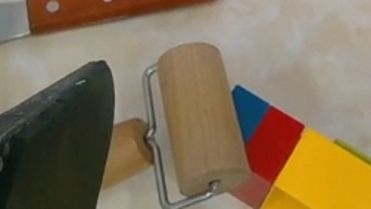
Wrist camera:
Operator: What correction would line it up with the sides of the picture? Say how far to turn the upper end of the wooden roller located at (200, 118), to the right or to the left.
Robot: Turn it 14 deg to the right.
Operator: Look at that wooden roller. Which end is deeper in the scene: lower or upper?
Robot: The upper end.
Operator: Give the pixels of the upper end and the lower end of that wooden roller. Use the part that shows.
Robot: (182, 45) and (220, 194)
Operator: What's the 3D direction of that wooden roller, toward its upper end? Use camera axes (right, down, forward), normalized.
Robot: [-0.22, -0.87, 0.44]
